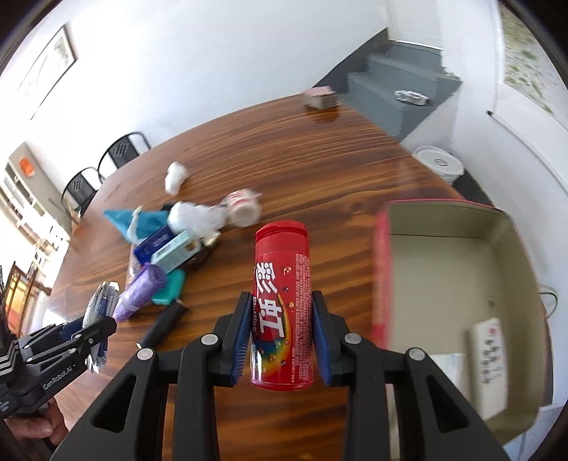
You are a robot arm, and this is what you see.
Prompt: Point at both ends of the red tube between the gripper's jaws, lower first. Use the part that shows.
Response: (280,390) and (283,220)

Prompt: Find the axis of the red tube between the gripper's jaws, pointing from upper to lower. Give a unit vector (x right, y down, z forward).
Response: [-0.01, 0.88, -0.48]

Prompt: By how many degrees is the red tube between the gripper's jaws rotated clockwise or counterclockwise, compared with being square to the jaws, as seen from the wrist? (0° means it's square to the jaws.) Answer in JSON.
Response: {"direction": "CW", "degrees": 1}

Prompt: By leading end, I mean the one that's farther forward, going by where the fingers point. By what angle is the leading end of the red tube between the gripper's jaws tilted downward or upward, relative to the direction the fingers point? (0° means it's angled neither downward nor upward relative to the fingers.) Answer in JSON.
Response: {"direction": "up", "degrees": 50}

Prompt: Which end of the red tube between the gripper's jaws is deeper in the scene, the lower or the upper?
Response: upper

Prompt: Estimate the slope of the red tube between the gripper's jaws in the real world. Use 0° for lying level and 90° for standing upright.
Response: 11 deg

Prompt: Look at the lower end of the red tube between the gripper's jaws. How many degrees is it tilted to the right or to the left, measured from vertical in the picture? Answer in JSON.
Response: {"direction": "left", "degrees": 1}

